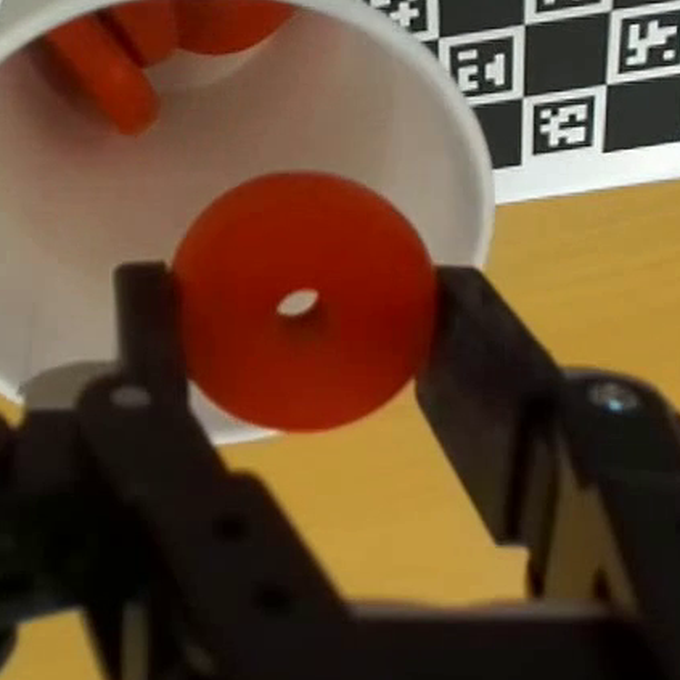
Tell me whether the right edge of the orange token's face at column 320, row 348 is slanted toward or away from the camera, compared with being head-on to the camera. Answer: away
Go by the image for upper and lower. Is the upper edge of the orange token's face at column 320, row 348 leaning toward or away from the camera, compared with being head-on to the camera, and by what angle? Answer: 21° toward
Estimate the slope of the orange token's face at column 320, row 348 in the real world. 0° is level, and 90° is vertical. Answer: 24°
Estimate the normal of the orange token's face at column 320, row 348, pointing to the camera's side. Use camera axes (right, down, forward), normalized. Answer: x=0.15, y=0.34, z=-0.93
